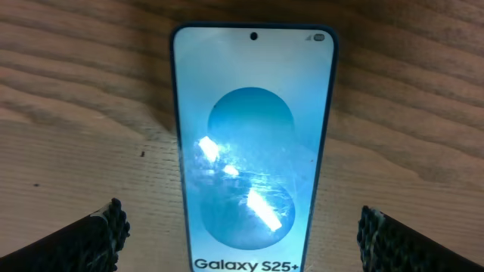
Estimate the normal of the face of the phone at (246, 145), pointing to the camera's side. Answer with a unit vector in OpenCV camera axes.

x=-0.02, y=0.38, z=-0.92

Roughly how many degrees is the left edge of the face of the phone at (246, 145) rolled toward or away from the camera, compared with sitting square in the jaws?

1 deg away

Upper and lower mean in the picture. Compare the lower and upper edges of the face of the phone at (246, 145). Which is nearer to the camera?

Upper

